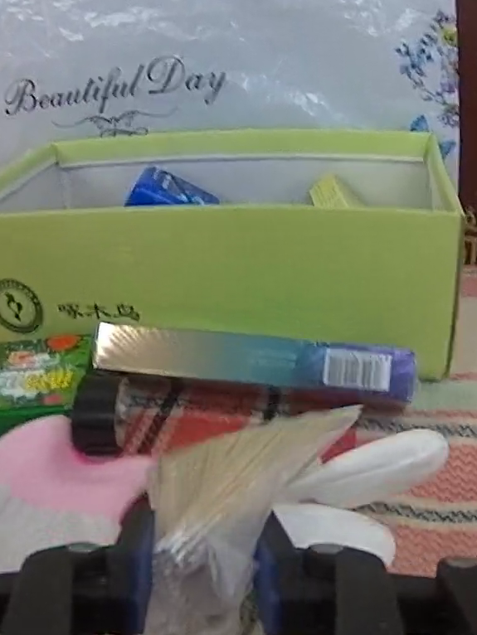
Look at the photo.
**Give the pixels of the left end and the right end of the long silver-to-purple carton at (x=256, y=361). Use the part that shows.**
(x=95, y=344) and (x=417, y=379)

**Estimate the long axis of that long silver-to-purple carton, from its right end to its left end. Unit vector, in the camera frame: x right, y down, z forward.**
[-0.97, -0.09, 0.24]

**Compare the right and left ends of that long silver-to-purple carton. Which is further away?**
Left

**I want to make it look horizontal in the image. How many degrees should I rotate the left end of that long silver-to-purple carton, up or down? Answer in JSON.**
{"turn": "down", "degrees": 6}

